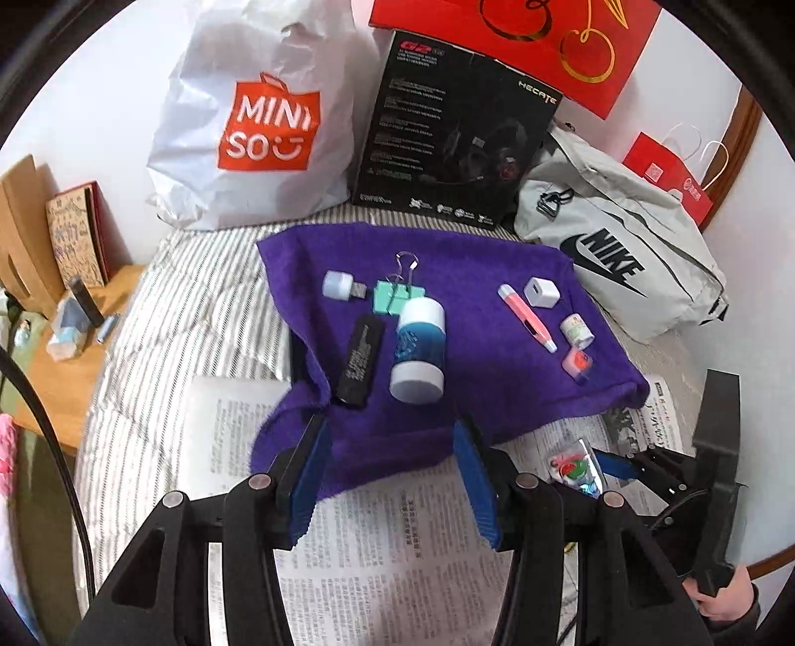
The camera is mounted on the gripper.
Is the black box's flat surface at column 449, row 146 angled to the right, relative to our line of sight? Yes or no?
yes
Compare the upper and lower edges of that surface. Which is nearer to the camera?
the upper edge
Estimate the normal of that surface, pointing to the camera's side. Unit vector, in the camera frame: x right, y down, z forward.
(0.10, 0.79, -0.61)
